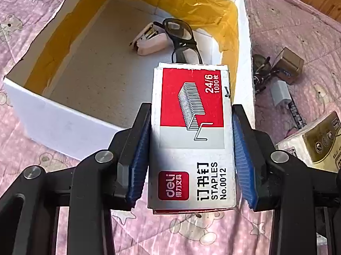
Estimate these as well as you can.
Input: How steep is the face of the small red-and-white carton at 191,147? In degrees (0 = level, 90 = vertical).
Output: 22°
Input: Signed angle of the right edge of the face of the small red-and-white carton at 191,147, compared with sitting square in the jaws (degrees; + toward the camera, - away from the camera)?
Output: -3
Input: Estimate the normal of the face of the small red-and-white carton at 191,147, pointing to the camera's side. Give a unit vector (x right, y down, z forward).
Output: x=0.00, y=-0.20, z=-0.98
